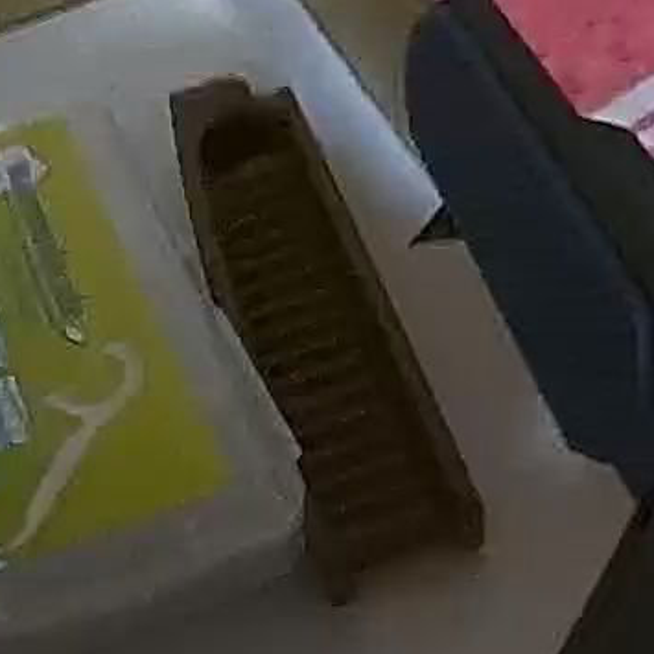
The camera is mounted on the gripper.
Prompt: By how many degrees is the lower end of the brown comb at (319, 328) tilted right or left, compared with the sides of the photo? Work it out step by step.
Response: Ends: lower (426, 573); upper (208, 79)
Result: 24° right.

